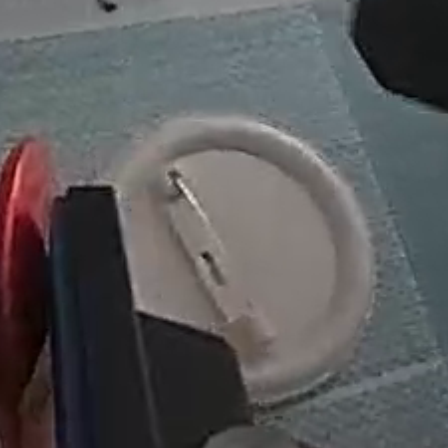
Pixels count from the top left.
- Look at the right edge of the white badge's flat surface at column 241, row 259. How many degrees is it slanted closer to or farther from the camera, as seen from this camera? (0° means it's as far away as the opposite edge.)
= 27° farther from the camera.
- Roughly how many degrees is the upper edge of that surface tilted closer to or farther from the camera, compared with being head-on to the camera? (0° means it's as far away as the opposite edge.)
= 22° farther from the camera.
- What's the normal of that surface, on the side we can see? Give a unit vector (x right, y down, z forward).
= (0.42, -0.36, -0.84)
